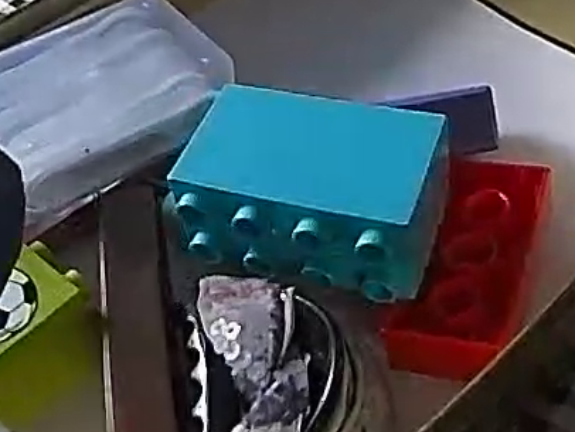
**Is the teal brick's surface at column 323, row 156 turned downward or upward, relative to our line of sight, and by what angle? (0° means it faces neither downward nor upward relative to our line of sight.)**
upward by 42 deg

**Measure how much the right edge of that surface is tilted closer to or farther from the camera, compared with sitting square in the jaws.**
closer to the camera by 5 deg

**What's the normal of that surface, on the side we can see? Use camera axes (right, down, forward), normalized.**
x=-0.09, y=-0.62, z=-0.78

